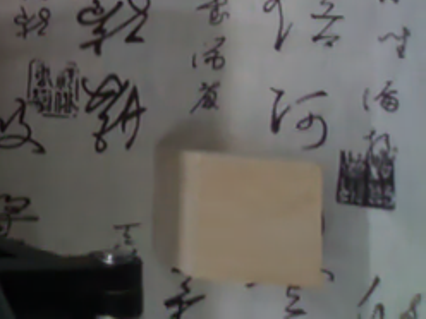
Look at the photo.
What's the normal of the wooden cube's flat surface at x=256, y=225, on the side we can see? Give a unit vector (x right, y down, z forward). x=0.34, y=0.05, z=-0.94
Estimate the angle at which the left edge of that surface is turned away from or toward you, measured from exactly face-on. 23 degrees toward.
